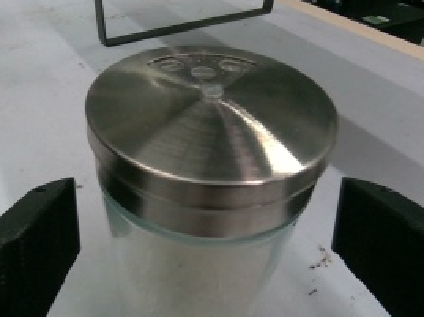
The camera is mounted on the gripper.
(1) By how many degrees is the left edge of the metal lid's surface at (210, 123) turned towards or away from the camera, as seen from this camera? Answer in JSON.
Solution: {"direction": "towards", "degrees": 8}
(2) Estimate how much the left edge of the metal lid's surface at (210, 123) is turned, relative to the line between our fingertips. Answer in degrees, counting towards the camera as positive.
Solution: 1
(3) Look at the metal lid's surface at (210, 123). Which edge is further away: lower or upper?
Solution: upper
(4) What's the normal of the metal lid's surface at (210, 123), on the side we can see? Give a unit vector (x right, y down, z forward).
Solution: x=0.09, y=-0.74, z=-0.67
